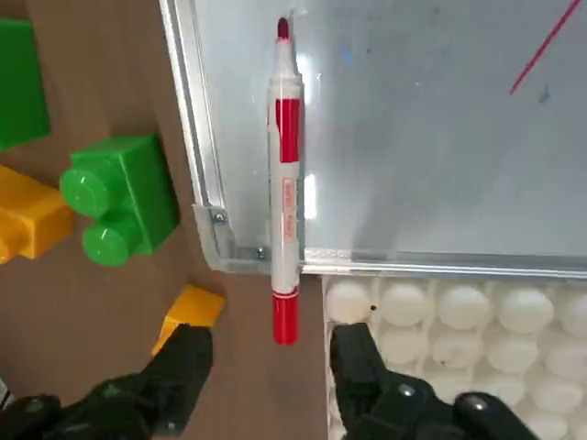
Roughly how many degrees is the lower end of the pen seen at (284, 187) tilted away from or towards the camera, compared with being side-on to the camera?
18 deg away.
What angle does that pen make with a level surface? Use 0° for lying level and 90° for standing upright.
5 deg.
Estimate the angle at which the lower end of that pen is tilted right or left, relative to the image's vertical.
0 deg.
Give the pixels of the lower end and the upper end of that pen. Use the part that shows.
(283, 344) and (285, 17)
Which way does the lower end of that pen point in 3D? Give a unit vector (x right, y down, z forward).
(-0.01, 0.94, 0.35)
